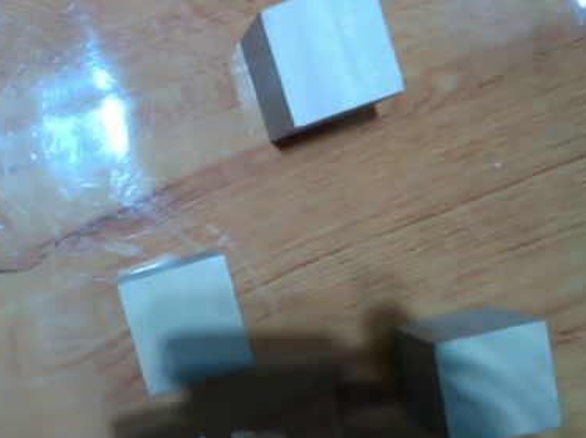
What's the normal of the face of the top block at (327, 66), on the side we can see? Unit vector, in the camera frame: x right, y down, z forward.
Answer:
[0.24, 0.01, -0.97]
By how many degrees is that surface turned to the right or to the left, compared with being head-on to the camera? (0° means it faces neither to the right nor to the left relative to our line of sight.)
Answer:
right by 16°
